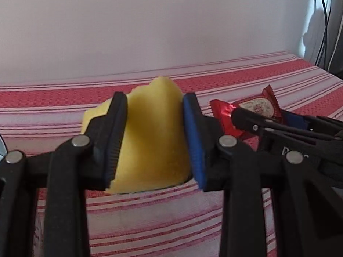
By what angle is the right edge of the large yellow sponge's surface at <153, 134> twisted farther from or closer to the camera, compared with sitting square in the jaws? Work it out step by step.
Normal (right, down, forward): x=-0.43, y=-0.19, z=-0.88
Line between the fingertips: x=1.00, y=-0.01, z=0.09
Result: 31 degrees closer

